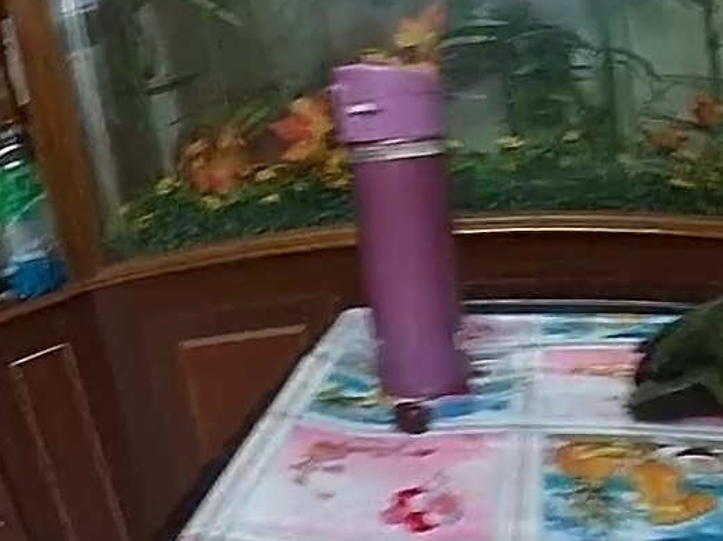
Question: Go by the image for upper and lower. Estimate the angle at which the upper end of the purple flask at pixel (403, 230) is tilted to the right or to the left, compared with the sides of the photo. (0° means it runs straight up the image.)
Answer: 7° left

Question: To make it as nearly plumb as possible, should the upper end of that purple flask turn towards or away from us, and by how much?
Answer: Turn it 2° away from us

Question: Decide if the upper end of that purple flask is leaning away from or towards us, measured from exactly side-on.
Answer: Towards

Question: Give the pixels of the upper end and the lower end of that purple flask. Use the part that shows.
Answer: (382, 60) and (423, 402)

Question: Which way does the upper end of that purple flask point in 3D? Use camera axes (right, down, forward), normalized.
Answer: [-0.13, -0.97, -0.21]

